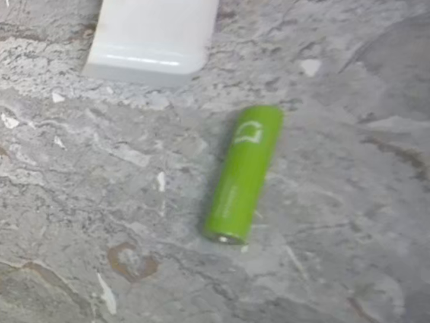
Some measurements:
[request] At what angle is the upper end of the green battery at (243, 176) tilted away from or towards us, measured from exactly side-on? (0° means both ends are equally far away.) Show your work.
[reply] Ends: upper (262, 105); lower (225, 243)
Axis, lower to upper (right, down, forward): [0.17, -0.90, 0.41]
Result: 24° away.
